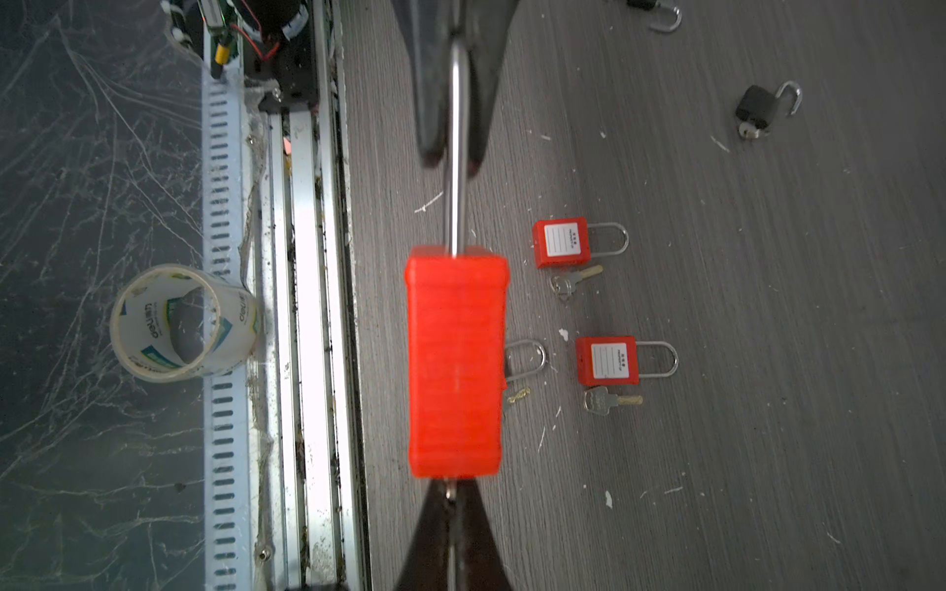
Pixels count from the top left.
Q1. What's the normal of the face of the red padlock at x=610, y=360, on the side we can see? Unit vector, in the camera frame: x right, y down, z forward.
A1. x=0.05, y=-0.16, z=-0.99

